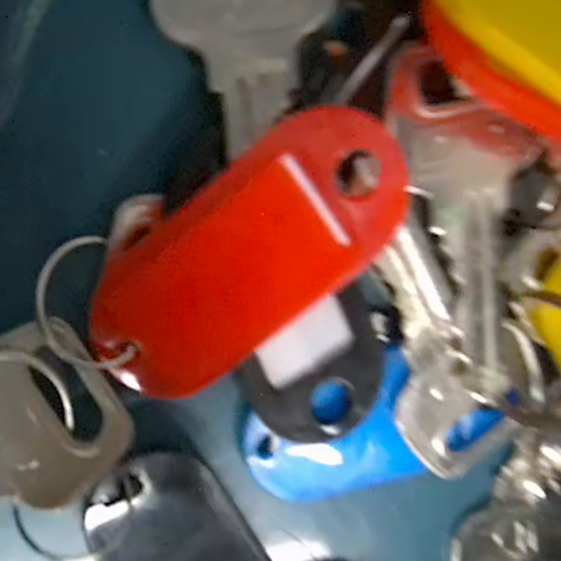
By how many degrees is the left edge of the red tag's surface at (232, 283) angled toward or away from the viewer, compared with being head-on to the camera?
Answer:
Toward by 2 degrees
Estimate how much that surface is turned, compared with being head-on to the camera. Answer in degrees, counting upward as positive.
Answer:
-16
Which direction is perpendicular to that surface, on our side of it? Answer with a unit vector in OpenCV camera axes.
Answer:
[0.09, 0.28, -0.96]
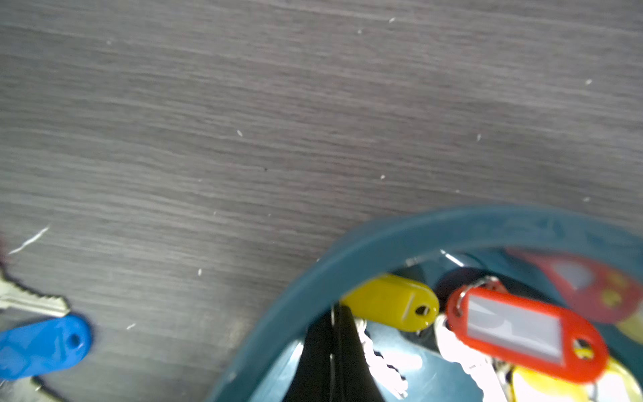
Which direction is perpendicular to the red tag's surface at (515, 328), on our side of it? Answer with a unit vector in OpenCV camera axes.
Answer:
[-0.09, -0.24, -0.97]
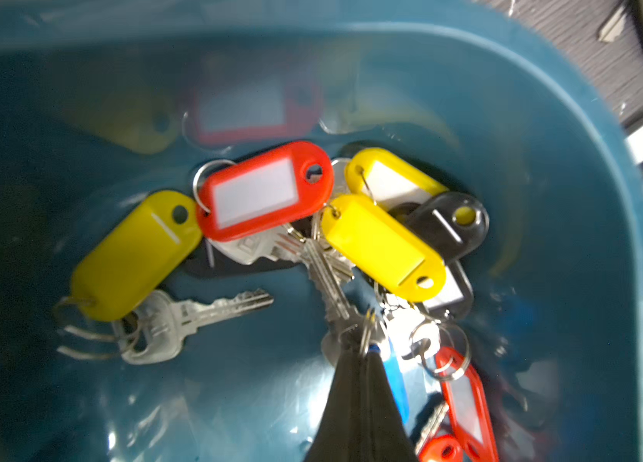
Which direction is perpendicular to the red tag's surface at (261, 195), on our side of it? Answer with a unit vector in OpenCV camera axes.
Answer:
[-0.25, 0.07, -0.97]
